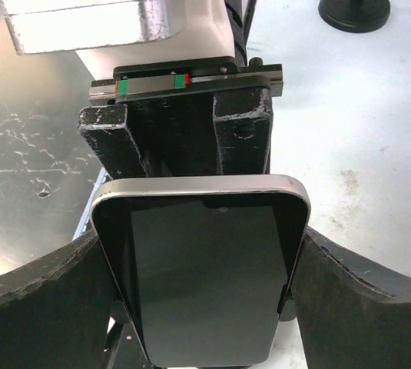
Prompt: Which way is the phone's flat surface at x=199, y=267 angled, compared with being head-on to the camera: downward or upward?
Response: Down

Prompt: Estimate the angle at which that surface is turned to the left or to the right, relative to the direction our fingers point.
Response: Right by 2 degrees

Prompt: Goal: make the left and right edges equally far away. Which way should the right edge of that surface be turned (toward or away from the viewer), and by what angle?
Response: Turn it toward the viewer by 2 degrees

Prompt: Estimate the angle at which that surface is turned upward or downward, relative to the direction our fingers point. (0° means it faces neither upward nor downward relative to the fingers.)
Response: Up by 11 degrees

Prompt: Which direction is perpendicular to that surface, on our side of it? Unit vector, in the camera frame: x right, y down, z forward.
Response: (0.03, 0.64, -0.77)

